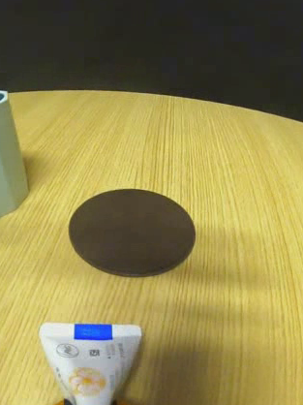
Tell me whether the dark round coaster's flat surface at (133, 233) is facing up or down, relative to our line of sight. up
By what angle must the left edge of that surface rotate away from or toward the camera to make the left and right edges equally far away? turn it 4 degrees away from the camera
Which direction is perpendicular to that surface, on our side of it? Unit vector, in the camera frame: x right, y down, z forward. [0.09, -0.74, -0.66]
